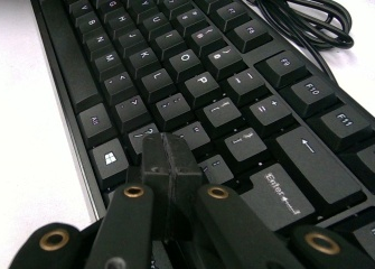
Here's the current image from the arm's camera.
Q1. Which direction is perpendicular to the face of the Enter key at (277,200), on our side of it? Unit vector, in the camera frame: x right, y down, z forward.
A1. (-0.02, -0.44, -0.90)

